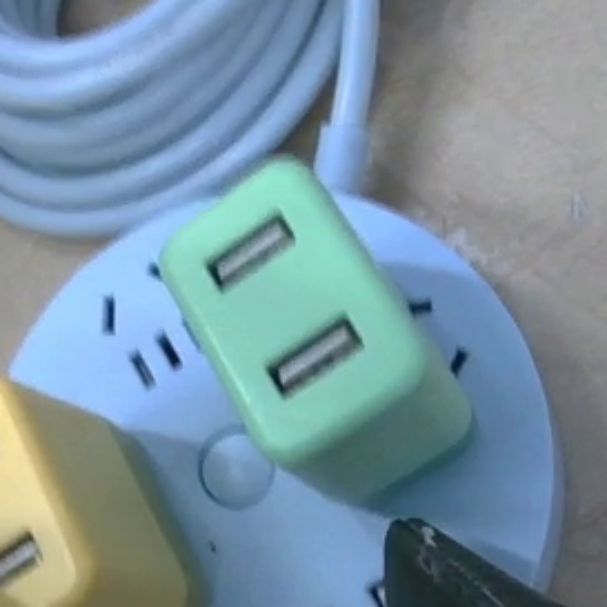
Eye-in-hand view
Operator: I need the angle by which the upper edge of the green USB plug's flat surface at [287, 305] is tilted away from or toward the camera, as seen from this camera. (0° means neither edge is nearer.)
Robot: away from the camera by 19°
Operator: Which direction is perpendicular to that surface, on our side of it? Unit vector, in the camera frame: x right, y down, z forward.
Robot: x=-0.22, y=-0.31, z=-0.92
